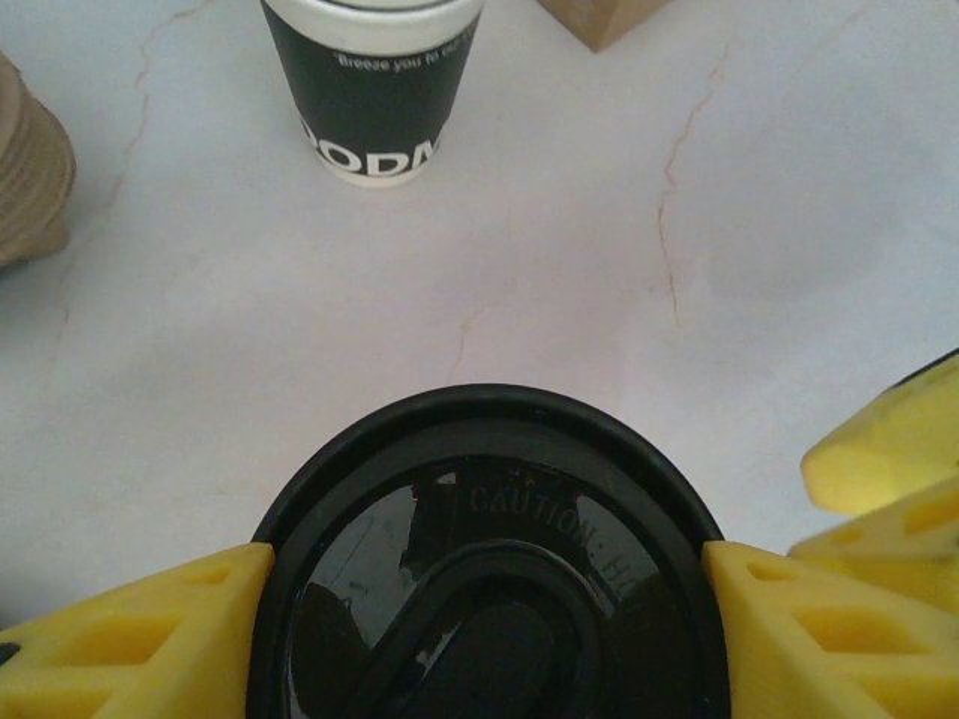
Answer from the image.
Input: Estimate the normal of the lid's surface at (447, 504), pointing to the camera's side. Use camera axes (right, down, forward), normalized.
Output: [-0.03, -0.35, -0.94]
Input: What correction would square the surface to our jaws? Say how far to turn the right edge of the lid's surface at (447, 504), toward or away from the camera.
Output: Turn it away from the camera by 1 degree.
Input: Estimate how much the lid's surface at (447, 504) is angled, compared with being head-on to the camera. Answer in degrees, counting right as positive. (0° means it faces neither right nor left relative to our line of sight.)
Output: -5
